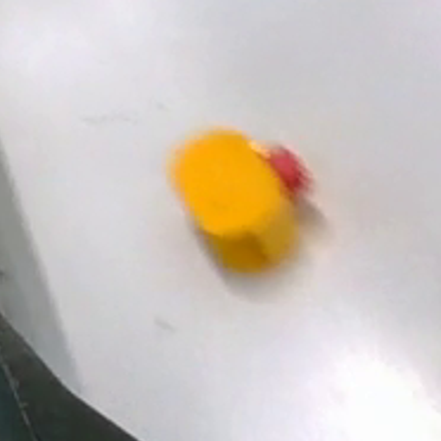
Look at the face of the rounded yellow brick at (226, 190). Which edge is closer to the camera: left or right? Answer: Right
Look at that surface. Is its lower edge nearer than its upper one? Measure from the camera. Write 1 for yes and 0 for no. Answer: 1
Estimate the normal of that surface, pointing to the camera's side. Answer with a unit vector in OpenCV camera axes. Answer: x=-0.32, y=-0.55, z=-0.77
